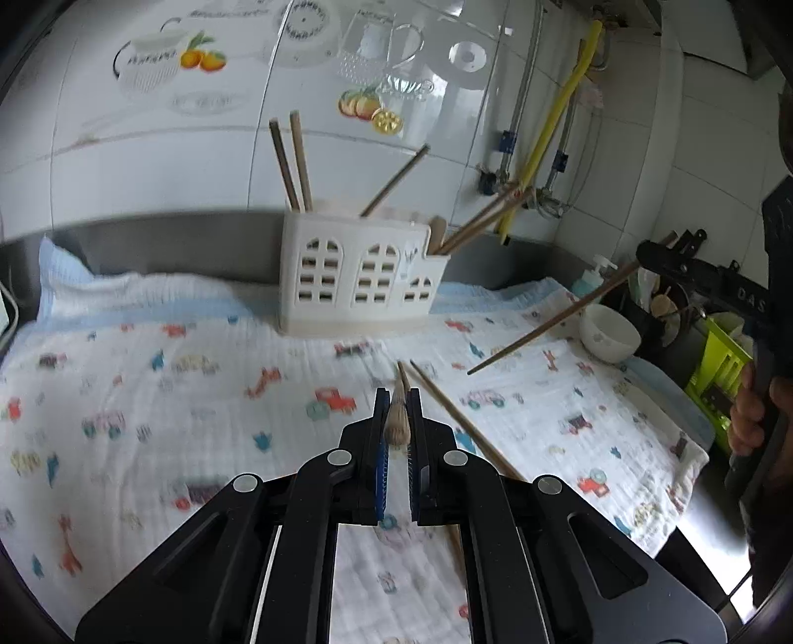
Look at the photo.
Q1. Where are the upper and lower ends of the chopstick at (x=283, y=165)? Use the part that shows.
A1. (x=272, y=118) and (x=296, y=212)

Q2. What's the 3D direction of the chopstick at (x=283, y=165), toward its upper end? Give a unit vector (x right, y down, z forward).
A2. x=-0.01, y=-0.52, z=-0.86

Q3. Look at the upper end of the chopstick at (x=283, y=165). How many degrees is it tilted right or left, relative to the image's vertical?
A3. left by 15 deg

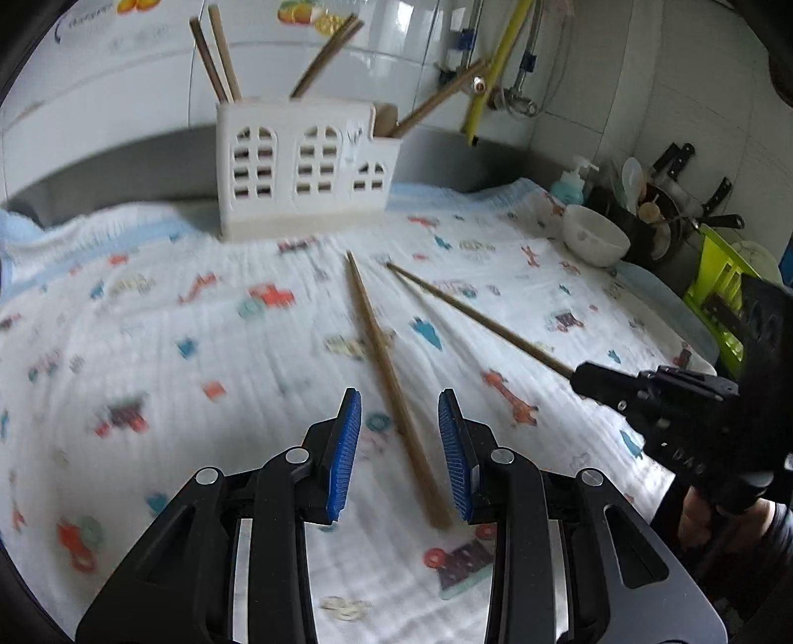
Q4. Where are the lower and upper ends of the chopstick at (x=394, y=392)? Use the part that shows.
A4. (x=444, y=529) and (x=347, y=251)

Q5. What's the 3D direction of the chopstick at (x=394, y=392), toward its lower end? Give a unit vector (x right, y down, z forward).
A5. x=0.29, y=0.70, z=-0.66

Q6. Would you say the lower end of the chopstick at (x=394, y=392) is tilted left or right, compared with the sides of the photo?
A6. right

